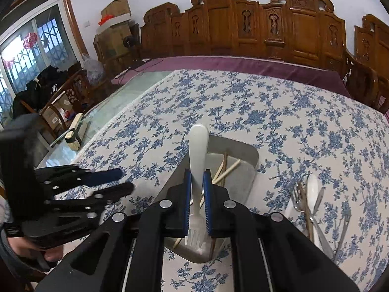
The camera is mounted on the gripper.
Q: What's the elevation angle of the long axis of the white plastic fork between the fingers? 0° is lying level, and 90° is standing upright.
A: 71 degrees
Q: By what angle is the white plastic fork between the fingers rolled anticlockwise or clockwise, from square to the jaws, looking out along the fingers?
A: 1 degree anticlockwise
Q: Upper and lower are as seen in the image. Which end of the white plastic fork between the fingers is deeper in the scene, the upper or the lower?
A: The lower end
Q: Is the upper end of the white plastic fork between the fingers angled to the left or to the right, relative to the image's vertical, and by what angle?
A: 1 degree to the left
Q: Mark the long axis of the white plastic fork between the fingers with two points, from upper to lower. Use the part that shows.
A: <196, 123> and <198, 247>
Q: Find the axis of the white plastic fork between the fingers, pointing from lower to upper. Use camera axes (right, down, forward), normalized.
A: [-0.02, -0.85, -0.53]
